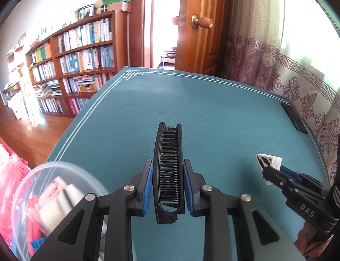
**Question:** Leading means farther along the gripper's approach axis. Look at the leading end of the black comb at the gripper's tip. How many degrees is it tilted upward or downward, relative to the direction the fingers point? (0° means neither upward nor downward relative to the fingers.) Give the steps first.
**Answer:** Ends: upper (x=167, y=122); lower (x=169, y=223)
Axis, lower to upper (right, down, forward): [-0.03, -0.83, 0.56]
Fingers: [-0.03, -0.27, 0.96]
Result: 40 degrees up

